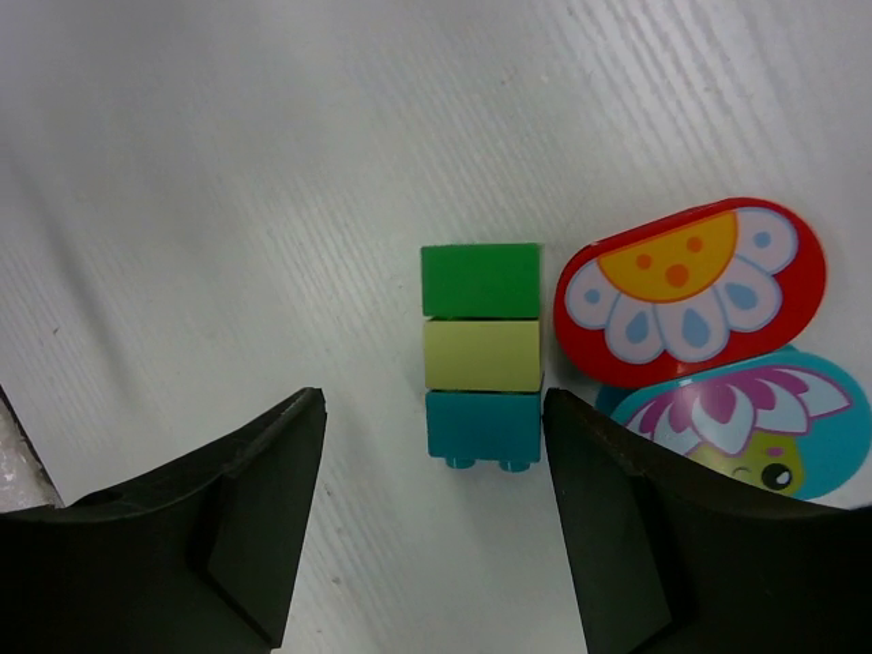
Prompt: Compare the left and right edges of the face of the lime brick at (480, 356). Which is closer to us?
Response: the right edge

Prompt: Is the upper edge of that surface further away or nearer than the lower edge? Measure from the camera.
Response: nearer

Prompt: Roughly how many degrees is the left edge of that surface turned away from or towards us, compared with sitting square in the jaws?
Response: 14 degrees away from us

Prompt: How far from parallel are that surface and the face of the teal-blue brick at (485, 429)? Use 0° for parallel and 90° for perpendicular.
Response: 4 degrees

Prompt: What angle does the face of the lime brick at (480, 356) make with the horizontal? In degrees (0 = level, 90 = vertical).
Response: 1 degree

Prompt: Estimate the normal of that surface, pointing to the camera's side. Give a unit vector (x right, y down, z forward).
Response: [-0.25, 0.15, -0.96]

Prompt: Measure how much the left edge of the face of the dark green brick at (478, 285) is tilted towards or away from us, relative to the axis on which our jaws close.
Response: 14 degrees away from us

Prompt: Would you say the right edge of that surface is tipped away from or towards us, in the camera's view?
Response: towards us

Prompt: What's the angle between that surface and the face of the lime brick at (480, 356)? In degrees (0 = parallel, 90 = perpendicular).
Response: 2 degrees

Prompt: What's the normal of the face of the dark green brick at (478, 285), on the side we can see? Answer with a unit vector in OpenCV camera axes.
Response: [-0.24, 0.12, -0.96]

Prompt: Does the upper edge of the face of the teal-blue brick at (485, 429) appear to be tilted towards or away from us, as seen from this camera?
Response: towards us

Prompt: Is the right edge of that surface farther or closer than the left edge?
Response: closer

